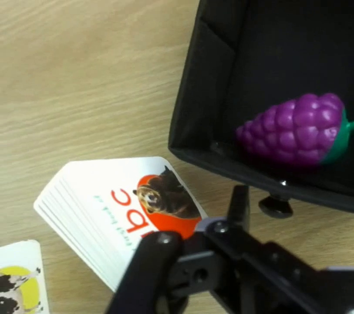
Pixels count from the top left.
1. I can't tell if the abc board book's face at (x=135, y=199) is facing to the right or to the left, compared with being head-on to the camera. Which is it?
Right.
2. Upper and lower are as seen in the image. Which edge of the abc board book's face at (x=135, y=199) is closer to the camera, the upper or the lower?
Lower.
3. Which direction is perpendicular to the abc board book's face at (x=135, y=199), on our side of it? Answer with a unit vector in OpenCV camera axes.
[0.66, -0.62, -0.43]
